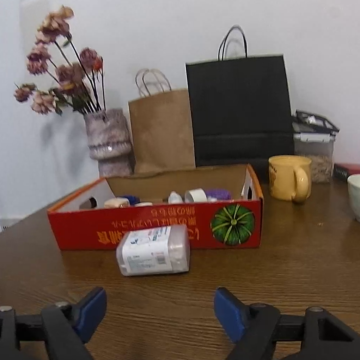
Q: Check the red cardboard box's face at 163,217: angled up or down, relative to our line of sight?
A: down
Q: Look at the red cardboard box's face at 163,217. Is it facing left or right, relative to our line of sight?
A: left
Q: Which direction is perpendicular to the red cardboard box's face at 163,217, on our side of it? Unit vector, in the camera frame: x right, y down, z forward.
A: x=-0.16, y=0.29, z=-0.94
